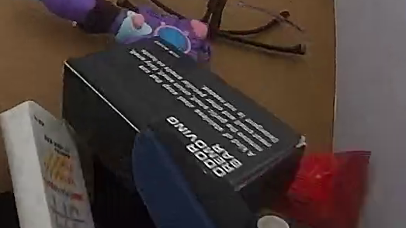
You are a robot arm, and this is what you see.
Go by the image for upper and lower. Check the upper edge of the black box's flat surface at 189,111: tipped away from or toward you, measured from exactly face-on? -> Away
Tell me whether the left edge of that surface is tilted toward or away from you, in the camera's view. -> Toward
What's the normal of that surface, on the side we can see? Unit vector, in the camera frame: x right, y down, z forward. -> x=0.21, y=-0.74, z=-0.64
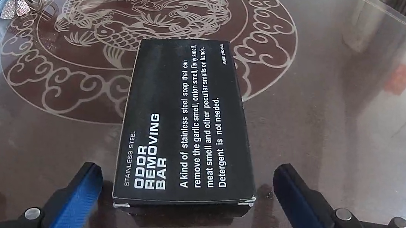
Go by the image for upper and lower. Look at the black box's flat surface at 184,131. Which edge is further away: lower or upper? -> Upper
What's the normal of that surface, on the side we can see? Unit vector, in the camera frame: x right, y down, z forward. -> x=0.08, y=-0.58, z=-0.81
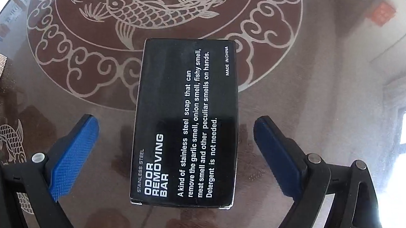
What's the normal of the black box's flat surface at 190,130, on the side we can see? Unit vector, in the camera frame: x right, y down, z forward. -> x=0.06, y=-0.13, z=-0.99
